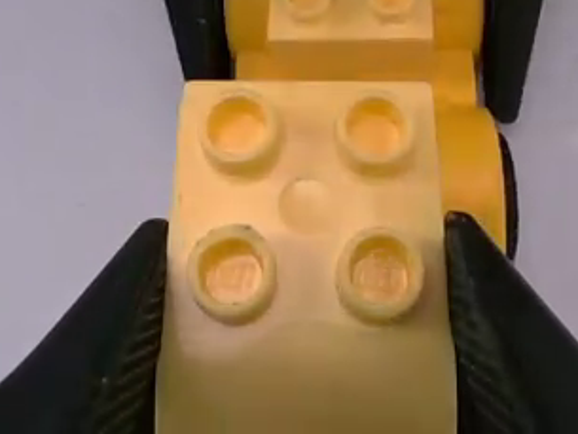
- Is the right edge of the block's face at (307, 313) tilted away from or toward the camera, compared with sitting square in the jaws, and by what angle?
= 0 deg.
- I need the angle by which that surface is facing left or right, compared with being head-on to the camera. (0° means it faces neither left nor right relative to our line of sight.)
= Left by 1 deg.
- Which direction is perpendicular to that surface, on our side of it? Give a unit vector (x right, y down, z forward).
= (-0.03, -0.23, -0.97)
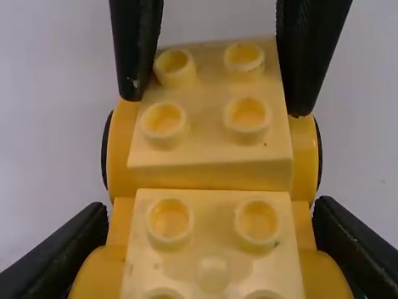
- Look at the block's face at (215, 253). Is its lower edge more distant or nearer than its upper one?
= Nearer.
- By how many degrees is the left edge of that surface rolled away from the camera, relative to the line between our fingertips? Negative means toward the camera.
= 1
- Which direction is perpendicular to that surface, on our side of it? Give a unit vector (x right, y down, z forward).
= (-0.05, -0.50, -0.86)
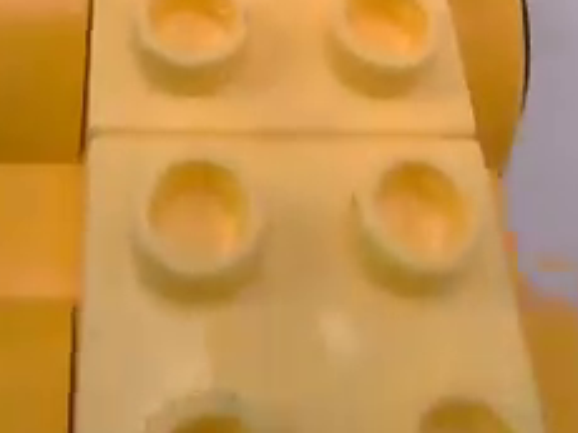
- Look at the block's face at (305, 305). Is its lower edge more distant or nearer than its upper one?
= Nearer.
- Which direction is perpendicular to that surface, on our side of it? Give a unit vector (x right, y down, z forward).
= (0.15, -0.38, -0.91)
